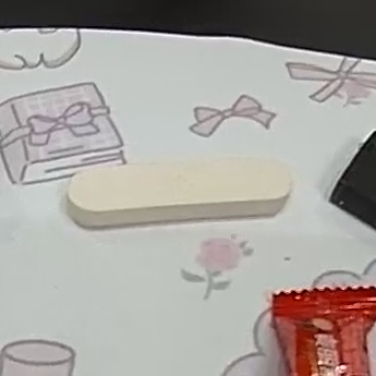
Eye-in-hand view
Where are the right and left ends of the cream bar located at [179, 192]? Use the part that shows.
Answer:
[293, 187] and [65, 202]
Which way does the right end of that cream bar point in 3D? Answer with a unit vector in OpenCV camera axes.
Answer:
(0.97, -0.06, 0.22)
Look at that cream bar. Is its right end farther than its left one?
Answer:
yes
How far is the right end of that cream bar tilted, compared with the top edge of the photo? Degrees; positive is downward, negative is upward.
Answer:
-4
